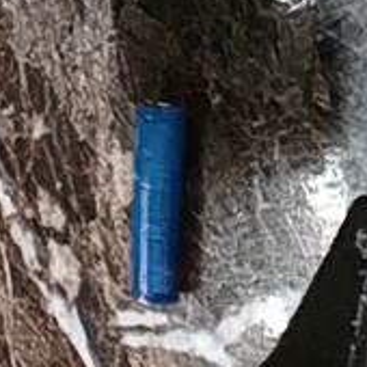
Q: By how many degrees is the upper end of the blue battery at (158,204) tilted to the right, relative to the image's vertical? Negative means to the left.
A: 2
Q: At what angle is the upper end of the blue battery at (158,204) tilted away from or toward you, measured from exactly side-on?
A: 16 deg toward.
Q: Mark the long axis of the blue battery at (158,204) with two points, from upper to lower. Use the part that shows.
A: (163,105) and (155,304)
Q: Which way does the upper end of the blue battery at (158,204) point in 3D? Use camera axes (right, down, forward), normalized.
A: (0.07, -0.97, -0.24)
